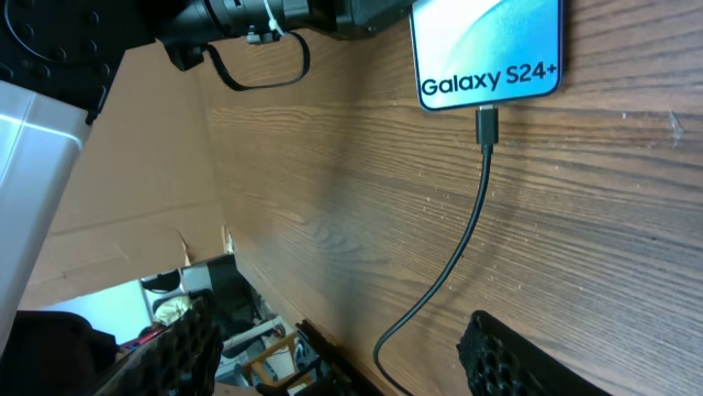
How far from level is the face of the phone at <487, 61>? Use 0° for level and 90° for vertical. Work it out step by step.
Normal (right, down, forward): [-0.29, 0.36, -0.89]
Up: [-0.81, 0.24, -0.53]
Result: 37°.

